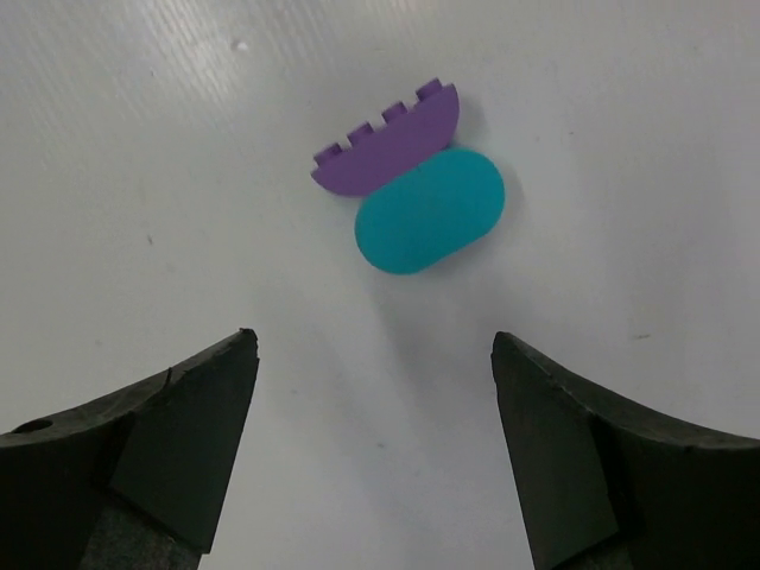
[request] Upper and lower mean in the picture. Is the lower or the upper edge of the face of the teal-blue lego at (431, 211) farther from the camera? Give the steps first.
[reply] Normal (right, down, forward): x=-0.03, y=0.38, z=-0.92
Result: Lower
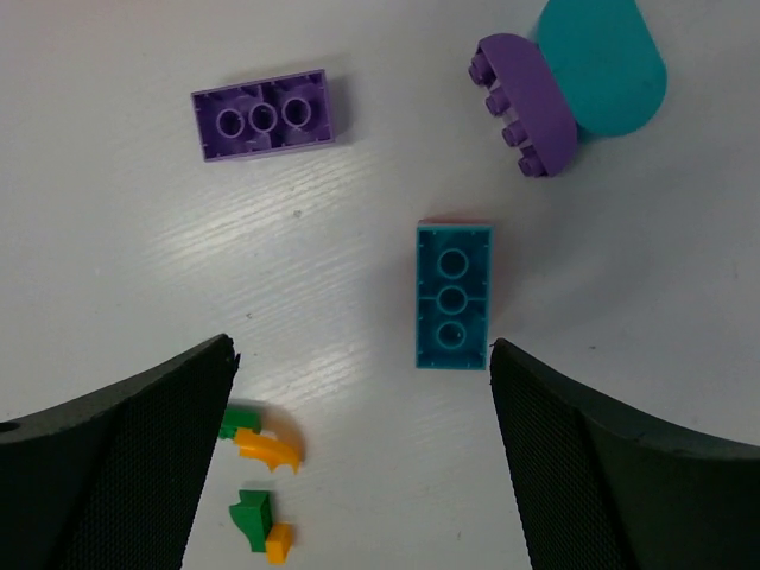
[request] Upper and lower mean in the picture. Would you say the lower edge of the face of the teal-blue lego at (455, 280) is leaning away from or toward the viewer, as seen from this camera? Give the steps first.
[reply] Normal (right, down, forward): x=-0.10, y=0.23, z=-0.97
Result: Away
